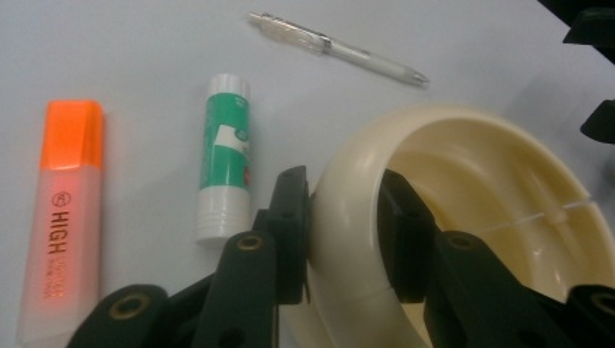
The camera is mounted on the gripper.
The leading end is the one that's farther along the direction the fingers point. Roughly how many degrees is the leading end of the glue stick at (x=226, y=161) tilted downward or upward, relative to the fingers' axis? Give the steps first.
Ends: upper (x=232, y=74); lower (x=221, y=247)
Axis, lower to upper (right, down, forward): [-0.05, -0.92, 0.40]
Fingers: [0.00, -0.30, 0.95]
Result: 49° up
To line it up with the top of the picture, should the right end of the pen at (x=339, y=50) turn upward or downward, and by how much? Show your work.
Ends: right (x=428, y=82); left (x=249, y=18)
Result: turn it 20° up
